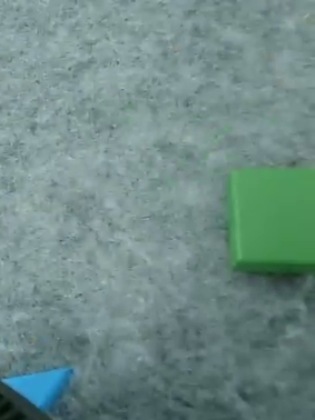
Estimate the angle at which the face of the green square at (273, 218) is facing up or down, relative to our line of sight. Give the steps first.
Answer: Normal (right, down, forward): x=0.07, y=-0.45, z=-0.89
Result: up by 26 degrees
